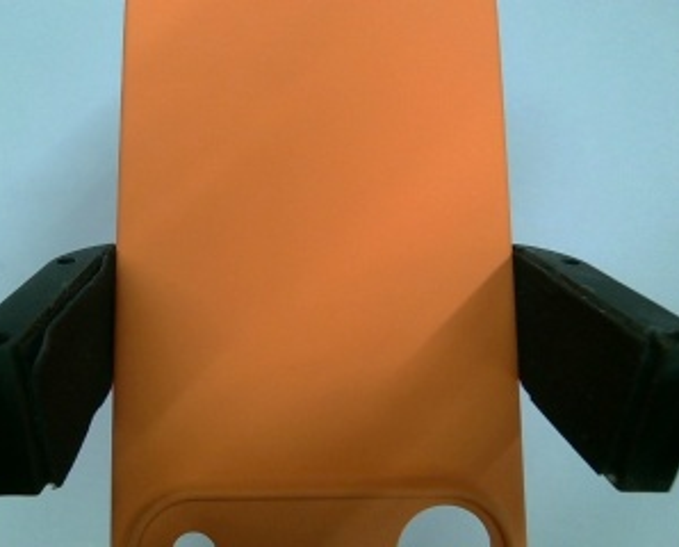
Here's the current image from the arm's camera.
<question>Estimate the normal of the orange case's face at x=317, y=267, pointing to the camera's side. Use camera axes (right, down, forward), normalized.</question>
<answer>[0.14, -0.08, -0.99]</answer>
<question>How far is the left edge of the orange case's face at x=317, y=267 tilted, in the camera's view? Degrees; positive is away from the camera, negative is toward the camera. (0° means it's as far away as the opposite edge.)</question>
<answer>-6</answer>
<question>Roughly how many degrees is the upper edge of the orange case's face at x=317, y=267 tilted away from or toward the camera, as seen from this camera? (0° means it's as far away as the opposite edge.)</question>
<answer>away by 5°</answer>
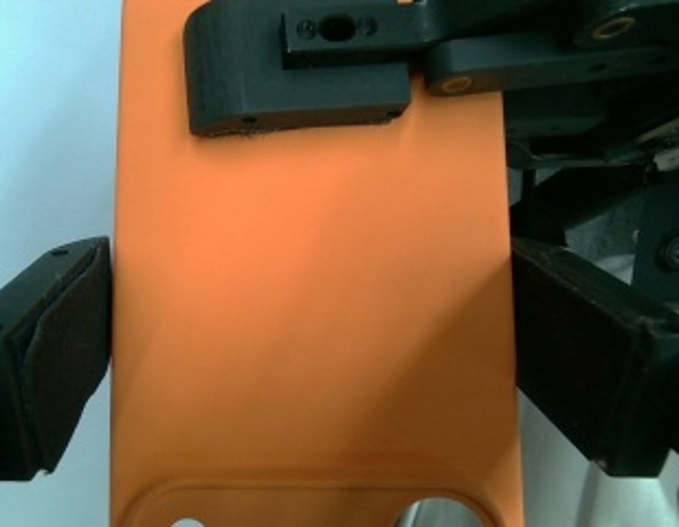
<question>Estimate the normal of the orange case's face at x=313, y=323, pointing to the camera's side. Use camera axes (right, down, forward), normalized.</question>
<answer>[0.12, 0.03, -0.99]</answer>
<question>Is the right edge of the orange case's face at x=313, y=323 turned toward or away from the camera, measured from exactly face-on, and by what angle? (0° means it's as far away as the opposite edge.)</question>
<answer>away by 4°</answer>
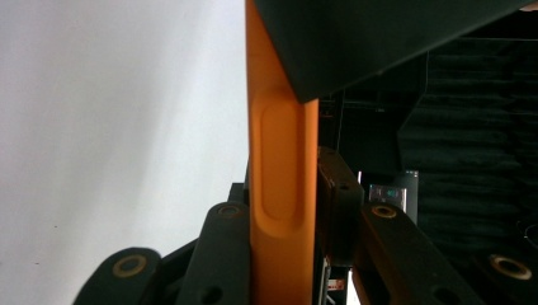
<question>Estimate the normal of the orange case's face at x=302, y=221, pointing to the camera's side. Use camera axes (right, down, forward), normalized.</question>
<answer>[-0.01, 0.19, -0.98]</answer>
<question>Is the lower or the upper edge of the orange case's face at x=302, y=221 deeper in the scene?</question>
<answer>lower</answer>
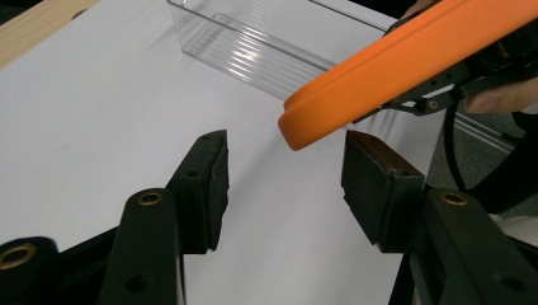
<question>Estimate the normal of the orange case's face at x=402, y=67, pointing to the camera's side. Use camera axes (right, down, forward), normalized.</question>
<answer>[-0.13, 0.20, -0.97]</answer>
